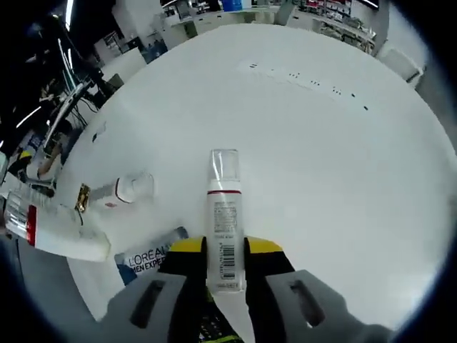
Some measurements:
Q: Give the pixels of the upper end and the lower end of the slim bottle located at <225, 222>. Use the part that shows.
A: <223, 148> and <226, 294>
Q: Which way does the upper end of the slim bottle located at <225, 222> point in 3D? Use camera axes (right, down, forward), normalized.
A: x=-0.03, y=-0.88, z=0.47
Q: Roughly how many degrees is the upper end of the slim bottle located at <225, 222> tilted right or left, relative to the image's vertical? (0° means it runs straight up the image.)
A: 1 deg left
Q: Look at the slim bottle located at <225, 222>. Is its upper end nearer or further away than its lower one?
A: further away
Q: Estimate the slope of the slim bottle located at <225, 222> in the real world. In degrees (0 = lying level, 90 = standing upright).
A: 2 deg
